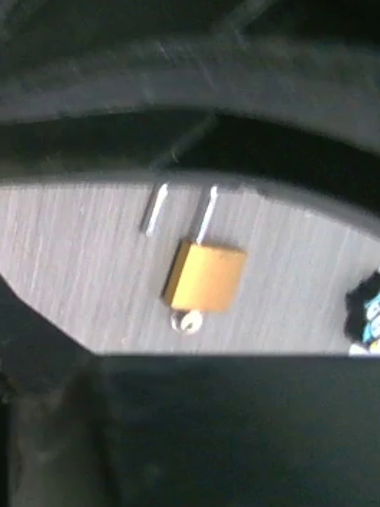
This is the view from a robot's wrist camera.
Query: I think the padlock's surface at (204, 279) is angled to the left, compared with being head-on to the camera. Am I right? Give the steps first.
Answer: Normal (right, down, forward): [0.70, 0.34, -0.63]
Result: No
